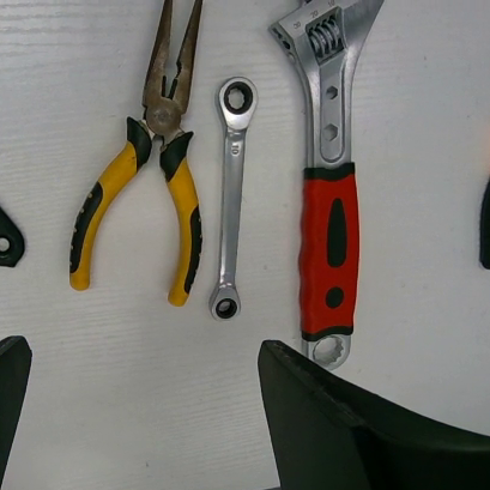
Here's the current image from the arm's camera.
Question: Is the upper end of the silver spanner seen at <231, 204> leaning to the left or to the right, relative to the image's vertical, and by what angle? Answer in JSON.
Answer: {"direction": "right", "degrees": 3}

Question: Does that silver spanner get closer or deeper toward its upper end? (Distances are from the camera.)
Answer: closer

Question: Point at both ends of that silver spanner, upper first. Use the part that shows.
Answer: <239, 78> and <224, 320>

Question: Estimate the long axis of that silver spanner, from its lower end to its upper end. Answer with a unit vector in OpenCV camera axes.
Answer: [0.06, -0.97, -0.24]

